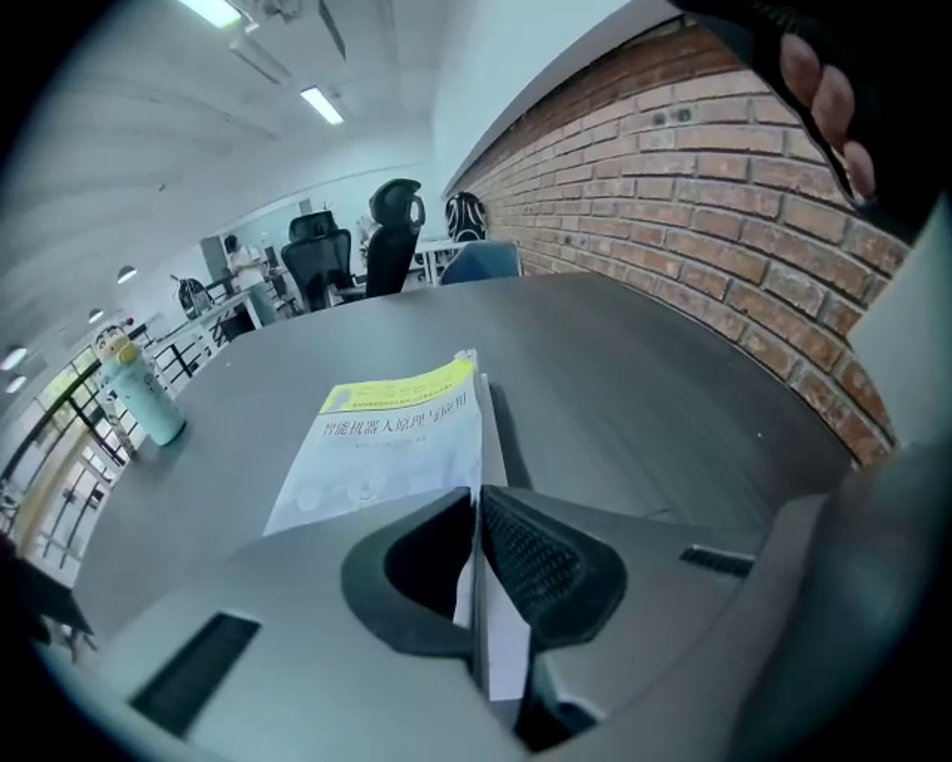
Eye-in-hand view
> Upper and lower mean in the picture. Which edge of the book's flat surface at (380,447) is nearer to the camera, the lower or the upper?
Lower
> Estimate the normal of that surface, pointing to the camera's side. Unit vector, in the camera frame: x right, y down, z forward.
x=-0.05, y=-0.78, z=-0.63
